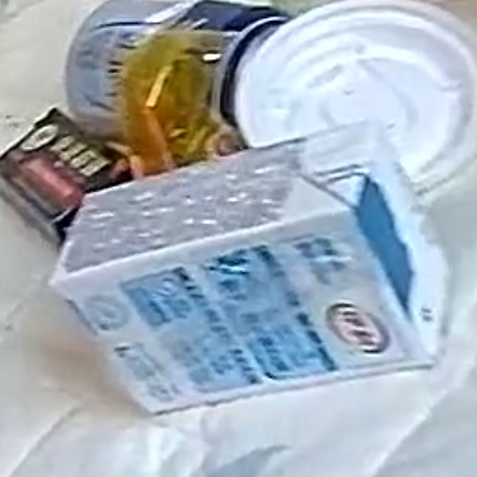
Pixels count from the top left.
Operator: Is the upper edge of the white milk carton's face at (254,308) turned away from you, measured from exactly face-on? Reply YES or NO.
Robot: NO
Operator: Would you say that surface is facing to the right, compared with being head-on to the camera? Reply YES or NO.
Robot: NO
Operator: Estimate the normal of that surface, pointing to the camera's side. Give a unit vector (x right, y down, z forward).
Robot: [-0.23, 0.68, -0.70]
